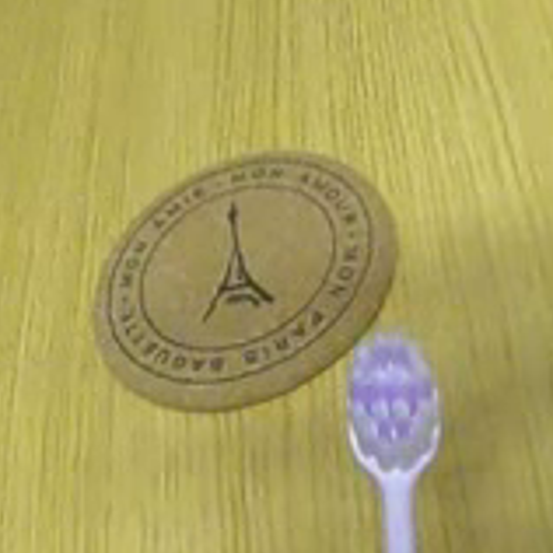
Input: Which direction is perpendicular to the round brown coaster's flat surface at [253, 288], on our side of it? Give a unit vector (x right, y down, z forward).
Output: x=-0.33, y=-0.58, z=-0.74
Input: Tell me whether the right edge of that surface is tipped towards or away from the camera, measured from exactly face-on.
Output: Towards the camera.
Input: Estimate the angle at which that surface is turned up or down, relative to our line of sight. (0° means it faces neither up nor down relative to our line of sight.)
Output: Up by 37°.
